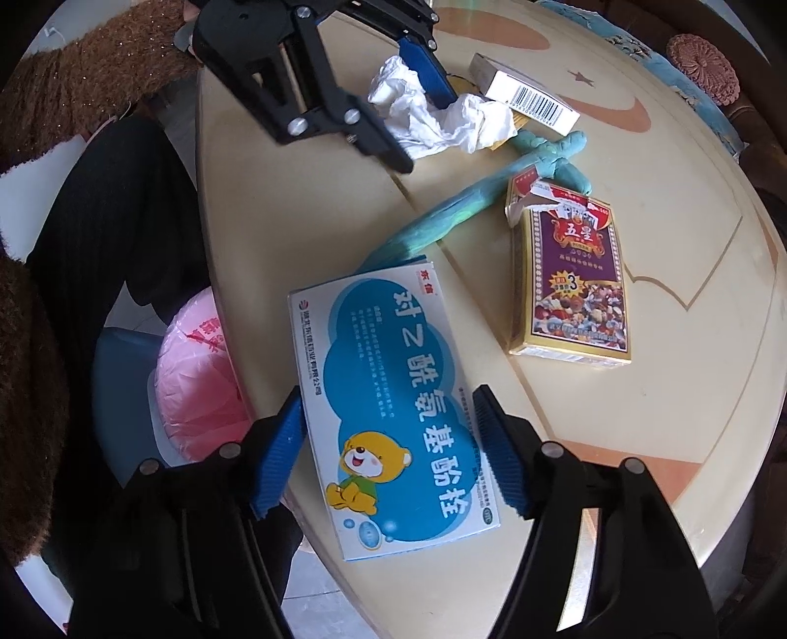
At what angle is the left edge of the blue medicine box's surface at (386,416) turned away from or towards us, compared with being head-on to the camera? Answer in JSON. {"direction": "away", "degrees": 3}
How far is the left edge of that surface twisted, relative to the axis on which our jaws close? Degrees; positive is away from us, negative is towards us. 2
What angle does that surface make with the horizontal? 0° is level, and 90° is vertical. 1 deg
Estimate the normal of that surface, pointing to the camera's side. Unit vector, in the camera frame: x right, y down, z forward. [-0.03, -0.30, -0.95]
